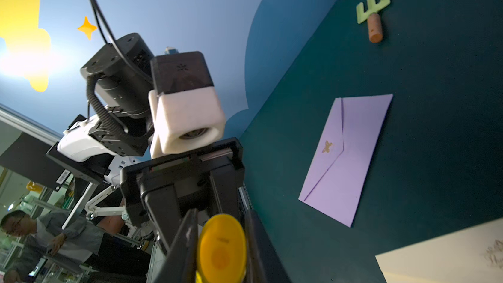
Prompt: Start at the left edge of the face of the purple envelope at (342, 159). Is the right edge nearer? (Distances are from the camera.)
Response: Yep

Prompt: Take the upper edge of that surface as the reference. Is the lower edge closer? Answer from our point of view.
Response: Yep

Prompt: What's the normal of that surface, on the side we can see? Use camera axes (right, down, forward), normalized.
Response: [-0.74, -0.46, -0.48]

